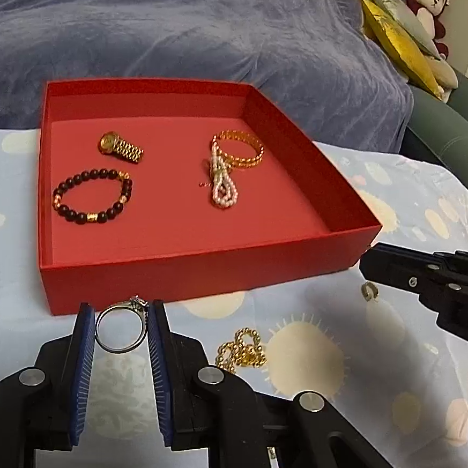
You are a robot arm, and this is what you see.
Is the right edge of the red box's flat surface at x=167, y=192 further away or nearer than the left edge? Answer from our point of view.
further away

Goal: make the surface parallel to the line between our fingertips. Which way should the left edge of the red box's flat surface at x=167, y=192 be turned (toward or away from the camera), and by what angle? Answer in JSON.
{"turn": "away", "degrees": 2}

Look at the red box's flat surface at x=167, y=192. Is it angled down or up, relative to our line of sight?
up

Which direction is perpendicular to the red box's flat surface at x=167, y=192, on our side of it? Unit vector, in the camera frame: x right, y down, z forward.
x=0.30, y=-0.66, z=-0.69

